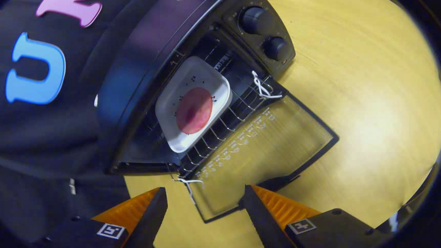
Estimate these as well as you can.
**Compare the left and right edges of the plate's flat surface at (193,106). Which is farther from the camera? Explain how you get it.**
Normal (right, down, forward): x=-0.58, y=-0.18, z=-0.80
Result: Left

